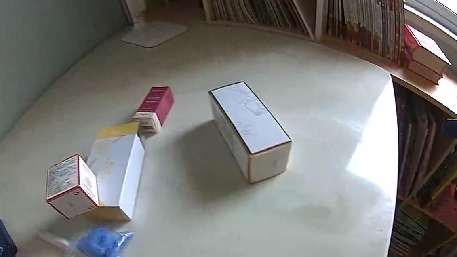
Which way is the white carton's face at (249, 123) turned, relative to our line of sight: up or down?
Up
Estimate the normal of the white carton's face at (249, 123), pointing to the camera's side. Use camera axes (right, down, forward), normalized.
x=-0.06, y=-0.69, z=-0.72
